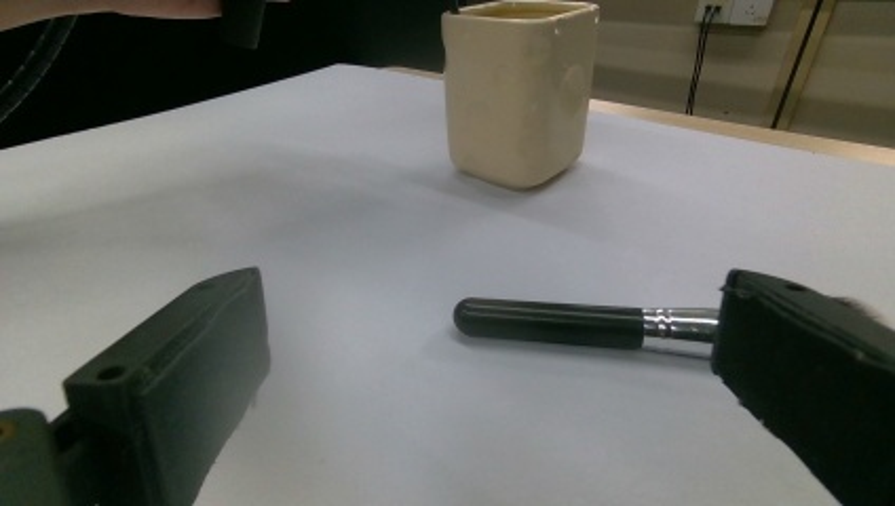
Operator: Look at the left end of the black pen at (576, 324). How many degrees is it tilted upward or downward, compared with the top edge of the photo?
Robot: 3° up
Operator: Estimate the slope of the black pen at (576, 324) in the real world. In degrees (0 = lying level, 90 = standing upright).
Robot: 3°
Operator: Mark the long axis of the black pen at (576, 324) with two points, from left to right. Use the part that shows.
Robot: (454, 318) and (717, 330)
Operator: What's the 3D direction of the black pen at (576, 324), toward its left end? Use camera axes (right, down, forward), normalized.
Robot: (-0.98, -0.02, 0.20)
